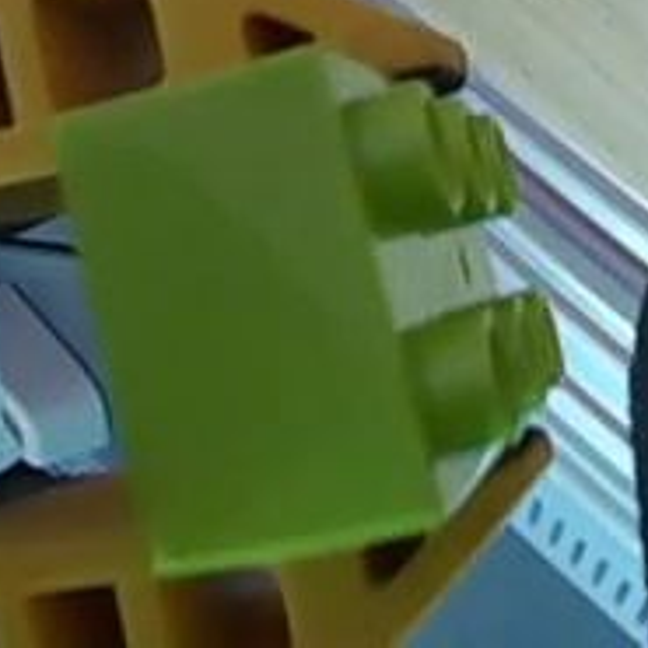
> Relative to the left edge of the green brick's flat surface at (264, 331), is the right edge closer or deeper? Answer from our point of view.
closer
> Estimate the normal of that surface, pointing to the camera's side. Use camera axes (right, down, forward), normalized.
x=-0.28, y=0.07, z=-0.96
